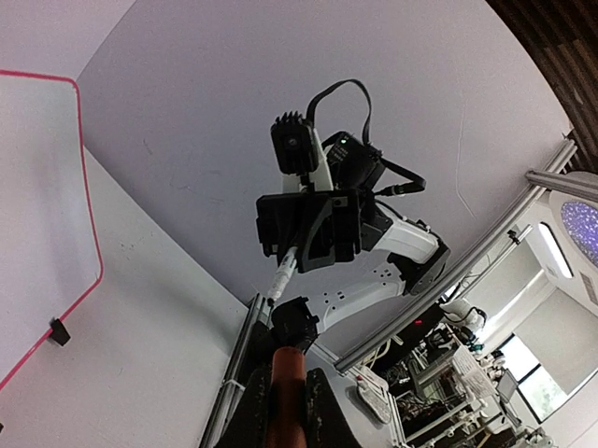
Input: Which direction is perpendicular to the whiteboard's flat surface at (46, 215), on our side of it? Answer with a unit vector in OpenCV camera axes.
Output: x=1.00, y=-0.03, z=0.04
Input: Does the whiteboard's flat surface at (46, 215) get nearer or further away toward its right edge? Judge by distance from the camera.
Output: Further away.
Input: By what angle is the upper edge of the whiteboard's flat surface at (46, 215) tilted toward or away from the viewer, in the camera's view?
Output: 3° away.
